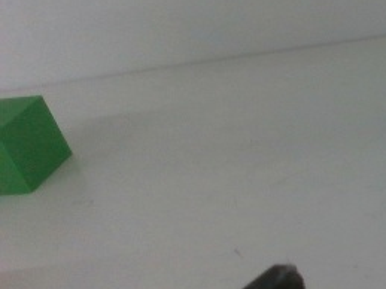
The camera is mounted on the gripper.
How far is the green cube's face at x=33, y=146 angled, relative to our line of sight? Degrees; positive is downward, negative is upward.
-10

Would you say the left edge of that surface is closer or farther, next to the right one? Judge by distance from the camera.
closer

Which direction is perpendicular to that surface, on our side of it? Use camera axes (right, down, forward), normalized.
[0.84, -0.12, -0.52]

